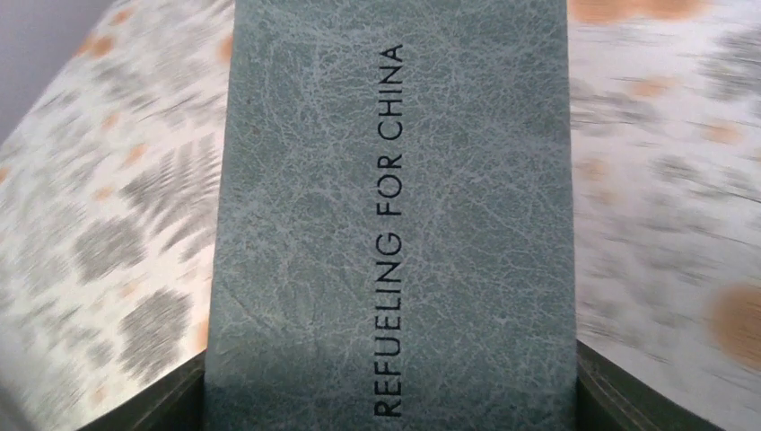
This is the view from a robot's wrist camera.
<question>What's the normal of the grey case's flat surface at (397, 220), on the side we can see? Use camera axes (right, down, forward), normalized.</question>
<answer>x=-0.02, y=-0.14, z=-0.99</answer>
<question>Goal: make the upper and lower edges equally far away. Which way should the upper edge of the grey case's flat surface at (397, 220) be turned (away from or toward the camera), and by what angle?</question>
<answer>Turn it 7 deg toward the camera</answer>
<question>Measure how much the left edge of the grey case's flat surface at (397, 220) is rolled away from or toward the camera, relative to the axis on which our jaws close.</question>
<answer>1 deg toward the camera</answer>
